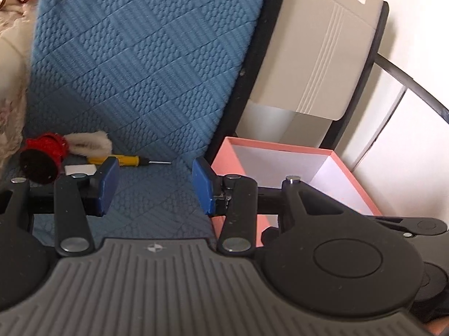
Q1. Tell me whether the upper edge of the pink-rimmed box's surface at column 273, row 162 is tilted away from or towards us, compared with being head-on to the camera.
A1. towards

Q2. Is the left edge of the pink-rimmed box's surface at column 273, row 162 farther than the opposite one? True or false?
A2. false

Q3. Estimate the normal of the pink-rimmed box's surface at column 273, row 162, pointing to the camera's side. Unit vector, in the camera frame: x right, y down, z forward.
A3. x=0.32, y=0.67, z=-0.67

